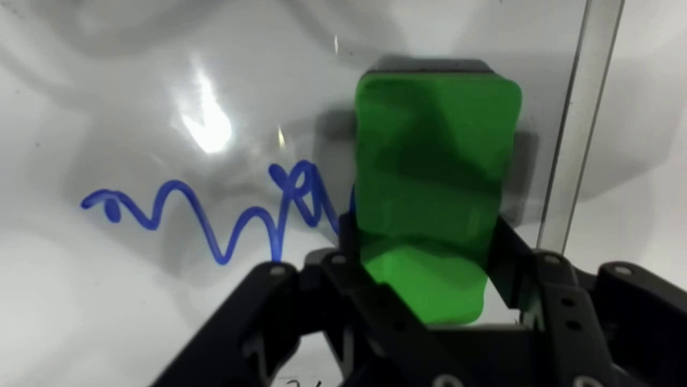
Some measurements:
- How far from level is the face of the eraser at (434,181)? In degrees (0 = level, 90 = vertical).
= 3 degrees
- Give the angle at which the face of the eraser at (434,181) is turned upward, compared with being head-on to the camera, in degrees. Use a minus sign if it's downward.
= -21
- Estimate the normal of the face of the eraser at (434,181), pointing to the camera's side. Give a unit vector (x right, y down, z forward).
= (-0.01, 0.38, -0.93)
